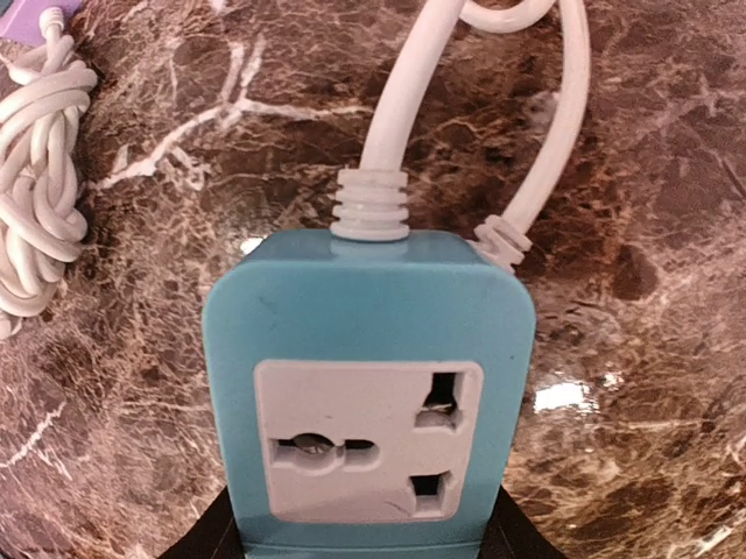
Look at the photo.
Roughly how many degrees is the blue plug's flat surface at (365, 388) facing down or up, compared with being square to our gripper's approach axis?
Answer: 14 deg up
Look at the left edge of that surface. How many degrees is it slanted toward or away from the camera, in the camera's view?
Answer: 1 deg toward the camera
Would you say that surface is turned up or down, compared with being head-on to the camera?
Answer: down
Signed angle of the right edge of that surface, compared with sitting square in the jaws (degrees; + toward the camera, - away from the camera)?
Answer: -1
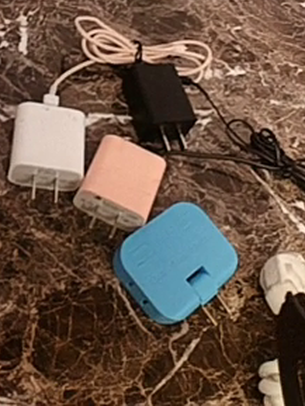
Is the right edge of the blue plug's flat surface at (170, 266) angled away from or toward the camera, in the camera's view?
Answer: away from the camera
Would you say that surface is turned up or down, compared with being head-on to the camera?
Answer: up
